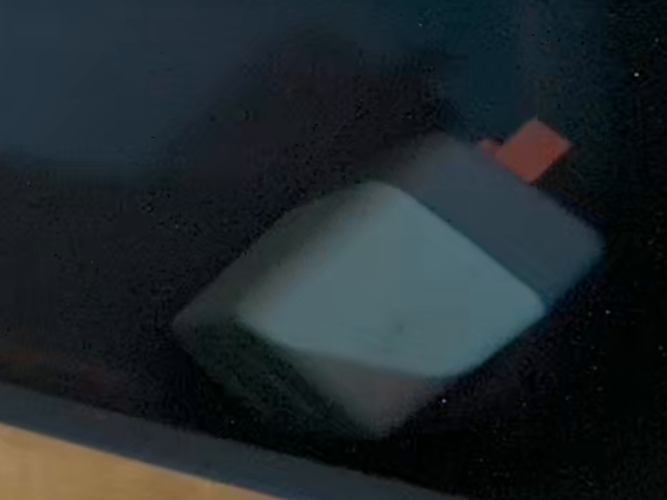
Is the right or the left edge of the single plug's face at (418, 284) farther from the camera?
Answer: Right
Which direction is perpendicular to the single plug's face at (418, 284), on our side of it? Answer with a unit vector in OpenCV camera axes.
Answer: (0.31, -0.13, -0.94)
